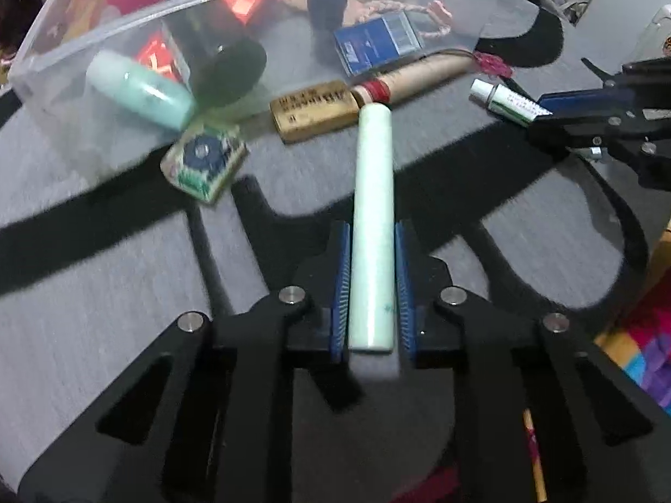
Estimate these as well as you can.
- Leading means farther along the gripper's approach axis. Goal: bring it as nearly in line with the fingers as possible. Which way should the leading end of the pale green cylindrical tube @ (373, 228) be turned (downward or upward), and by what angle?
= turn it 37° down
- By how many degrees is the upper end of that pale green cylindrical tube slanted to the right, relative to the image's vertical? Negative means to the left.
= 0
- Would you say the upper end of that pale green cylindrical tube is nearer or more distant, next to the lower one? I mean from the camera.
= more distant
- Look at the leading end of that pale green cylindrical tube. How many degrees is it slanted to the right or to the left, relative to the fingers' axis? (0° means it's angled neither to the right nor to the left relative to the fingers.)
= 1° right
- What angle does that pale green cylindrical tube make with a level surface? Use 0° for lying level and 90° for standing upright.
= 0°
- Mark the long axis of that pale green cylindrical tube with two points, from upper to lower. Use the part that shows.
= (374, 103) and (372, 351)
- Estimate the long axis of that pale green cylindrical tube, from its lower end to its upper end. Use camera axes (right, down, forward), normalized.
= x=0.06, y=-0.94, z=0.34
